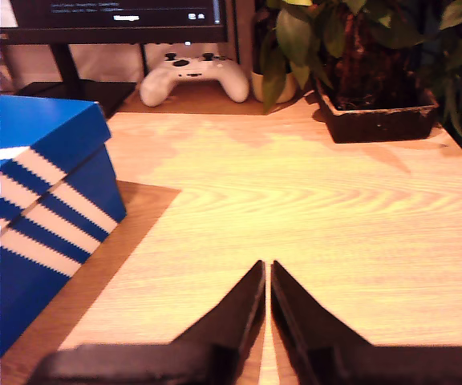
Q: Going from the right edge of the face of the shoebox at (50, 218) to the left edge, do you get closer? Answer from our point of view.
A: Yes
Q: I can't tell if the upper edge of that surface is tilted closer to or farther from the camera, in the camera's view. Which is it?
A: Closer
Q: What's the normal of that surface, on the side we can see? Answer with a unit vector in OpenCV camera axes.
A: [0.93, 0.18, -0.30]
